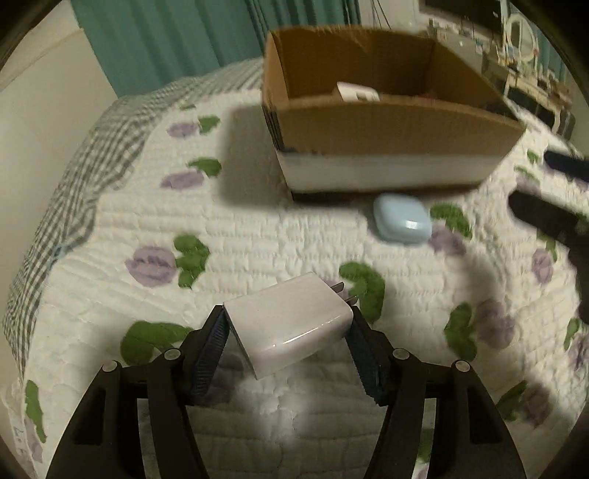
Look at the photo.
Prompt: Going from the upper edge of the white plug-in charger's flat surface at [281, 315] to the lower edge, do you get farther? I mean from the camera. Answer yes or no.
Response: no

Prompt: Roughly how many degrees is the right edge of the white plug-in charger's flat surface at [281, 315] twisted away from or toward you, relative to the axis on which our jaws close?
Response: toward by 1 degree

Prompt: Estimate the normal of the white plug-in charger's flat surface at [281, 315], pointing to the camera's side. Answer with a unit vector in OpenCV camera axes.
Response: [0.02, -0.83, -0.56]

